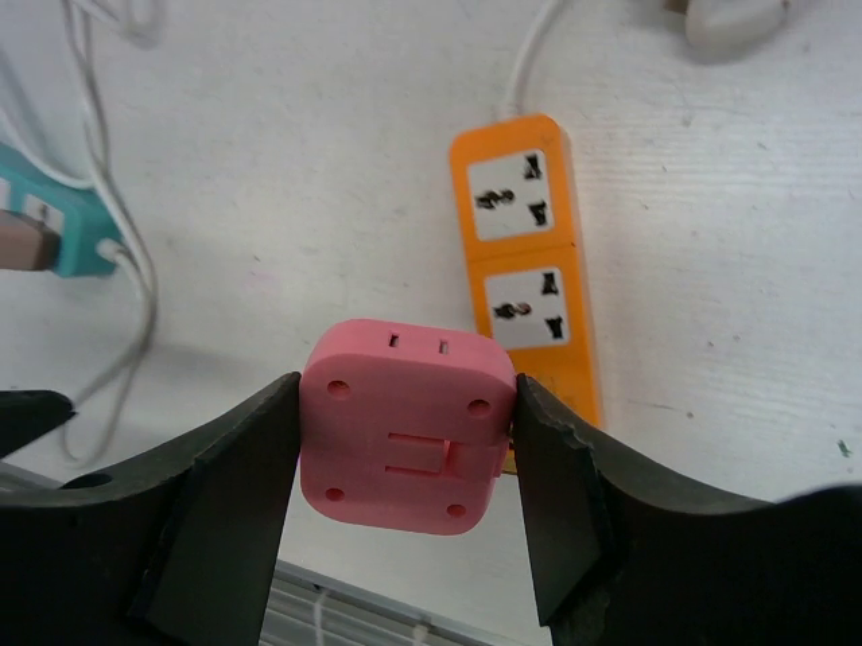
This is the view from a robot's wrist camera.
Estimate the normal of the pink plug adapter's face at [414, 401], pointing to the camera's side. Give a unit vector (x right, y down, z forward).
x=-0.05, y=0.51, z=-0.86
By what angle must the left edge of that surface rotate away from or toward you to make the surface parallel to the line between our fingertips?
Turn it toward me by 2 degrees
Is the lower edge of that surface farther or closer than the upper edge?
Farther
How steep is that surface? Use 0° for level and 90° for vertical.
27 degrees
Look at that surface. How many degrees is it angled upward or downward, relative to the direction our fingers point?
Up by 19 degrees
